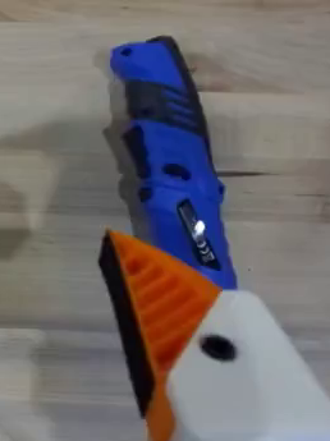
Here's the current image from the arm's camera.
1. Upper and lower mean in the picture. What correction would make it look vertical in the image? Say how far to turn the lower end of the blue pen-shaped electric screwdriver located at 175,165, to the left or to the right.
turn it 14 deg left
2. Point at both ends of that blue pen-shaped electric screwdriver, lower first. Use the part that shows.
205,293 and 144,36
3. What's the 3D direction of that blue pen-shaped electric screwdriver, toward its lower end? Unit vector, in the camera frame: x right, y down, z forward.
[0.22, 0.97, 0.09]
